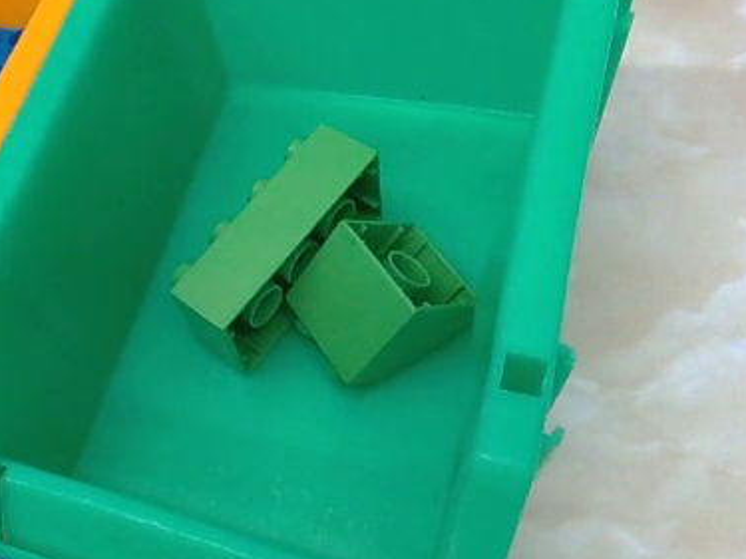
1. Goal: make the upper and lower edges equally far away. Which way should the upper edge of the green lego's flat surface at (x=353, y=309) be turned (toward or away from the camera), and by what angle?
Turn it away from the camera by 5°.
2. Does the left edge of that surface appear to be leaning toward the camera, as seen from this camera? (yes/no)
No.
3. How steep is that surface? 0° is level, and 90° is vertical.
42°.
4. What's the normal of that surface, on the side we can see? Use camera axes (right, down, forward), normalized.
x=-0.55, y=0.04, z=-0.83
